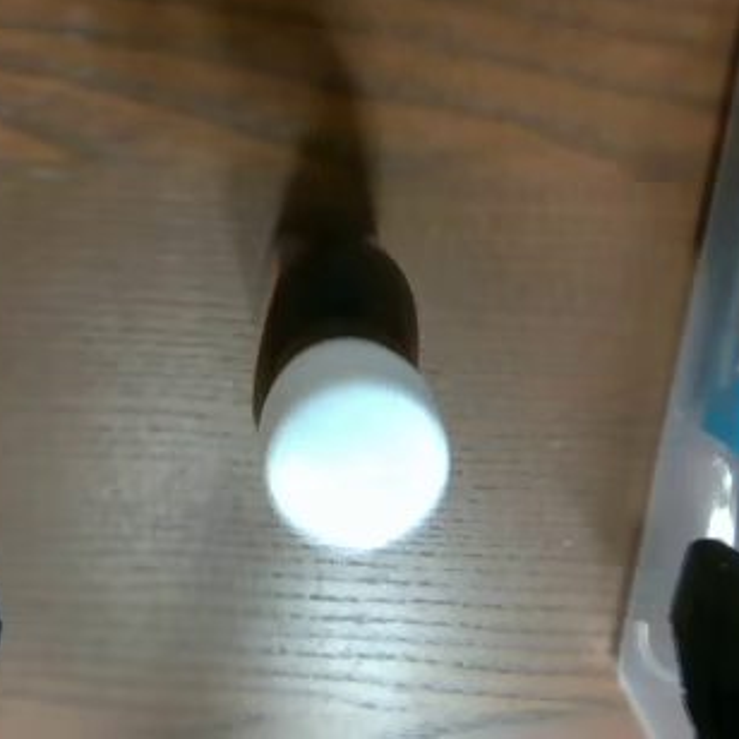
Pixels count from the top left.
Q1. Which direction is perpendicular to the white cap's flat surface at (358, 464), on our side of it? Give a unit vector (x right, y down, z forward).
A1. (0.17, 0.33, -0.93)

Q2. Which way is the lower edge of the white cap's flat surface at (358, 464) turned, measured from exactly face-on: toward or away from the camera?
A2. away

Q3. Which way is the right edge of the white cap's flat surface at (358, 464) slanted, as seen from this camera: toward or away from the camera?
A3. away

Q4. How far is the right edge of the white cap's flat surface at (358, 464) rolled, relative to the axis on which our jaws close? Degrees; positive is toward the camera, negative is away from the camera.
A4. -6

